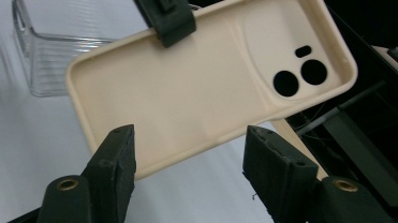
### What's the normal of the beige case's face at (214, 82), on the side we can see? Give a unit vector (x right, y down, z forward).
x=0.20, y=-0.14, z=-0.97

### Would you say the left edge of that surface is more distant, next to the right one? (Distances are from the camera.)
No.

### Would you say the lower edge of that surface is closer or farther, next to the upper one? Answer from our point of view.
Closer.

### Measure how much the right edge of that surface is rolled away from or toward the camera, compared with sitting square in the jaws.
4 degrees away from the camera.

